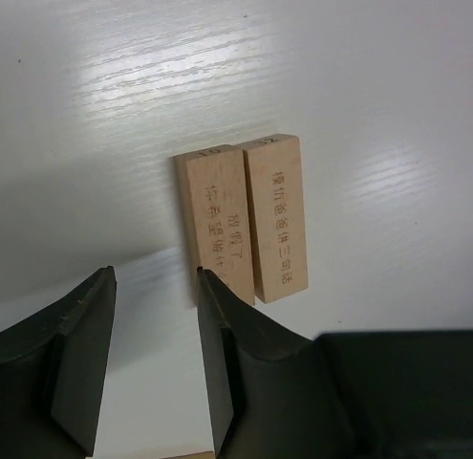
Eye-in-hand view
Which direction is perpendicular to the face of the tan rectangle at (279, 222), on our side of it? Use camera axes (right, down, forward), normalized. (0.45, 0.32, -0.84)
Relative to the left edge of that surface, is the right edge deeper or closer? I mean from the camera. Deeper.
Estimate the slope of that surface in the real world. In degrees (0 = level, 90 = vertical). 0 degrees.
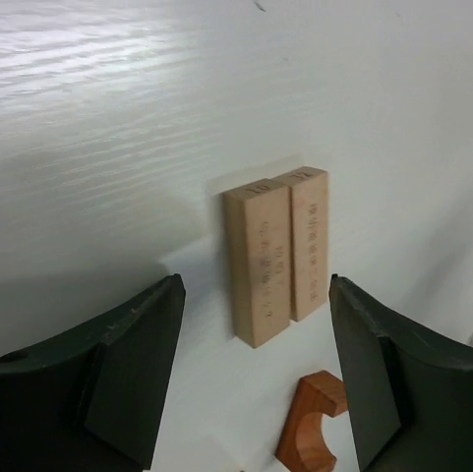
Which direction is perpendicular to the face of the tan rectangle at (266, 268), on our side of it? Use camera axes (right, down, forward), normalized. (0.62, 0.30, -0.72)
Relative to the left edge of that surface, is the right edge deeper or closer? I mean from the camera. Deeper.
